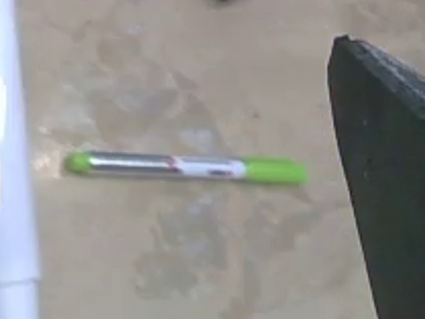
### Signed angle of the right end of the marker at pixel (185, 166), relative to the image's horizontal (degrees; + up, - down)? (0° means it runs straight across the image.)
-2

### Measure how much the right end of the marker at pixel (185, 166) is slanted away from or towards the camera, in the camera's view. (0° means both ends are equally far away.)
away from the camera by 31 degrees

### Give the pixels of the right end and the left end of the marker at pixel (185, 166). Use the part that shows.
(306, 171) and (66, 161)

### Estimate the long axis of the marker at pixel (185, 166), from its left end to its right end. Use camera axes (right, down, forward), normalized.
[0.85, 0.03, 0.53]

